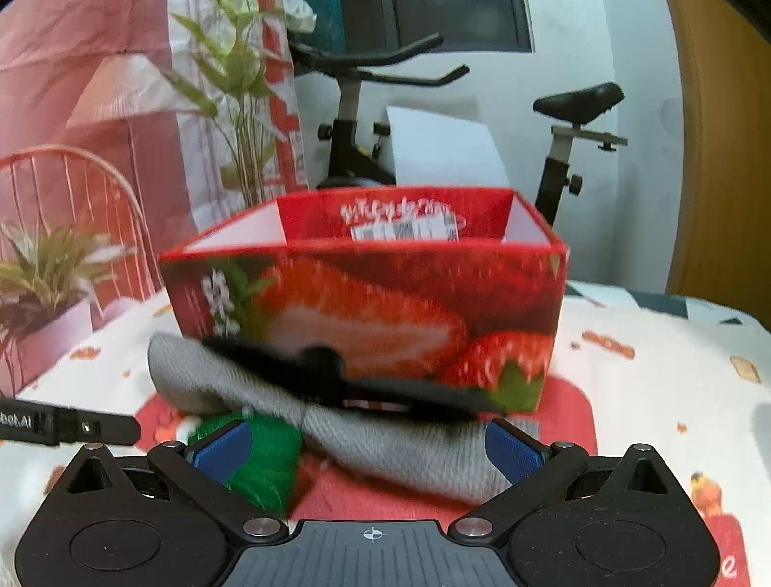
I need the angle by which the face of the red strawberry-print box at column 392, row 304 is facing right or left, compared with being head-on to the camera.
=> Left by 13°
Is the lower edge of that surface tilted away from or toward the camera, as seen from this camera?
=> Away
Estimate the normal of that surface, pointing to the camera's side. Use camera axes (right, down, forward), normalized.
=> (-0.21, 0.42, -0.88)
